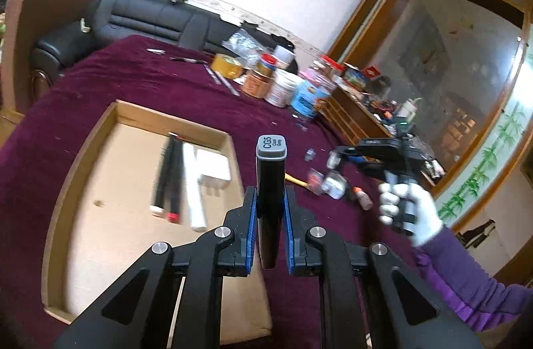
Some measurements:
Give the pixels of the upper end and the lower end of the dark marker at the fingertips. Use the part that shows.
(273,134) and (268,269)
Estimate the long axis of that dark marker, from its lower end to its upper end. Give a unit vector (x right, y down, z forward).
(0.01, -0.82, -0.57)
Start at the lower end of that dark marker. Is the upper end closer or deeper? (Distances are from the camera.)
closer
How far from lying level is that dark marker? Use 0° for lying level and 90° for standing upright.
60°
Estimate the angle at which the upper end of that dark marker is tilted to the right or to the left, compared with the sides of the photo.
right by 2°
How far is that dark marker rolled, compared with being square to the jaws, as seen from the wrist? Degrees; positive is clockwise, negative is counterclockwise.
0
